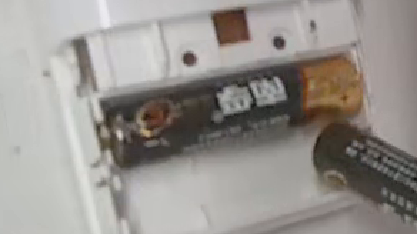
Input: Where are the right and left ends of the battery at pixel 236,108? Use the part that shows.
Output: 362,78 and 101,141
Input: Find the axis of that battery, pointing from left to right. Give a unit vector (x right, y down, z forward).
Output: x=0.93, y=-0.22, z=0.29
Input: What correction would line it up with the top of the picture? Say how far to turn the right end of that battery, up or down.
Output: turn it down by 14°
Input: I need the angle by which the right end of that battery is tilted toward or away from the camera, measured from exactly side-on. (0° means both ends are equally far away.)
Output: away from the camera by 19°
